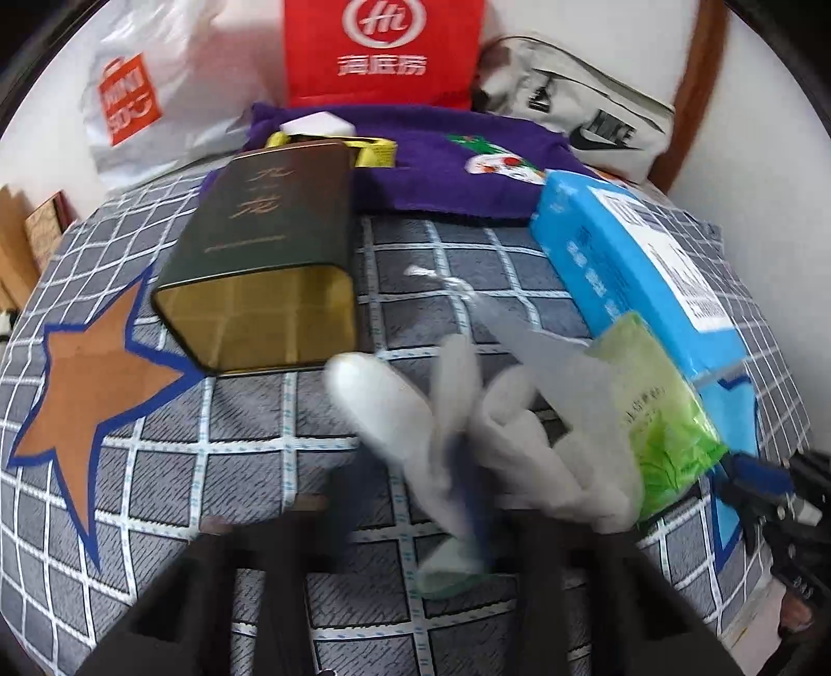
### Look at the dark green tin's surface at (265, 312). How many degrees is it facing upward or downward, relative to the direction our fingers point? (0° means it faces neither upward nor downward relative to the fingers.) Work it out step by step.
Normal (right, down, forward): [0.15, 0.82, -0.55]
Fingers: [-0.03, -0.19, 0.98]
Result: downward by 45 degrees

